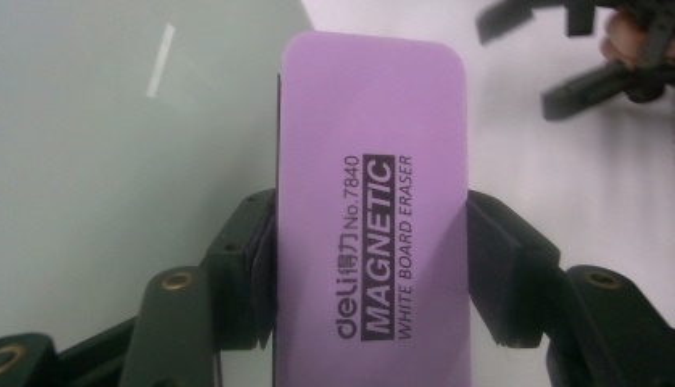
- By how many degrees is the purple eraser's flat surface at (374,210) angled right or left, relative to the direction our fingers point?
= Right by 7 degrees
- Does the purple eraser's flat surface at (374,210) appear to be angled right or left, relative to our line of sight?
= Right
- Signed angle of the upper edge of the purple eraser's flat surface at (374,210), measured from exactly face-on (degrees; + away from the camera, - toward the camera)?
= 4
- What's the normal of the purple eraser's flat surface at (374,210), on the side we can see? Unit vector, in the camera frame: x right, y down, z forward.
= (0.12, -0.12, -0.99)
